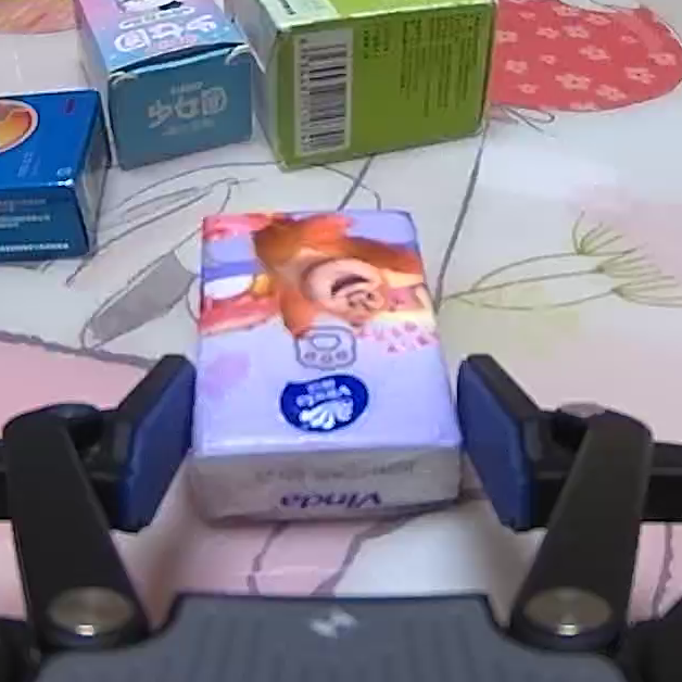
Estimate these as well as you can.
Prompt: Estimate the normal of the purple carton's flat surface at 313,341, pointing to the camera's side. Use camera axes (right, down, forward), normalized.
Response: (0.01, -0.62, -0.78)

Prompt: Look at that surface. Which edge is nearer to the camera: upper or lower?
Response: lower

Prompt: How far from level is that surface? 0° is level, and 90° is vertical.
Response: 3°

